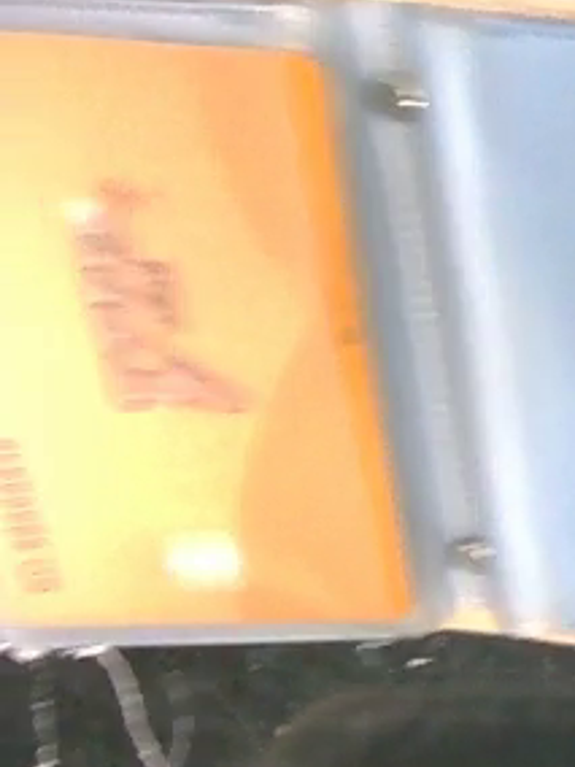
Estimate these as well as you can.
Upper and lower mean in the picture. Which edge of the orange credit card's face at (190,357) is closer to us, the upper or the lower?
the upper edge
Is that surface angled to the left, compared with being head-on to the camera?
yes
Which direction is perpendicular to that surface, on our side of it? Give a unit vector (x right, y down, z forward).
[-0.45, 0.41, -0.80]
